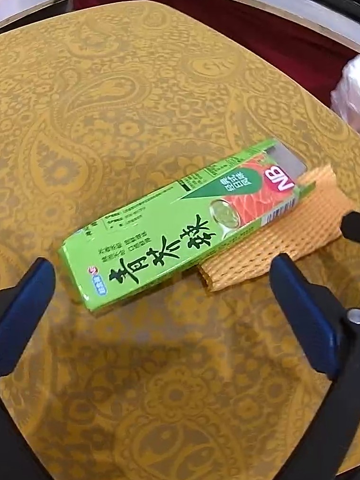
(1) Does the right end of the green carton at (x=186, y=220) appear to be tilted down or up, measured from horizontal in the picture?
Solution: up
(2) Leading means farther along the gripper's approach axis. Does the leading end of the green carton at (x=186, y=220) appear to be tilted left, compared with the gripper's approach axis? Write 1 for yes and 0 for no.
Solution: 0
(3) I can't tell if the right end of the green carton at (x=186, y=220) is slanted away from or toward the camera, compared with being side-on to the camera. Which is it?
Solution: away
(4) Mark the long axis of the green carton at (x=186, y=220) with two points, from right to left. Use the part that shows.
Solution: (x=300, y=157) and (x=69, y=277)
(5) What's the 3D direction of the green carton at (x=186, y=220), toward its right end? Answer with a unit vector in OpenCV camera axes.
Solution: x=0.86, y=-0.46, z=0.21
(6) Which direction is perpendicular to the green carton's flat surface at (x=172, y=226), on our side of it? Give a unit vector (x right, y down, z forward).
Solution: x=0.04, y=-0.35, z=-0.94
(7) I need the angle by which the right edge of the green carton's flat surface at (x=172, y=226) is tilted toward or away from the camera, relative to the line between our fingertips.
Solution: toward by 2 deg
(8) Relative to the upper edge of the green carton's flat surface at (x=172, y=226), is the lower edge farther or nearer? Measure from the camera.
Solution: nearer
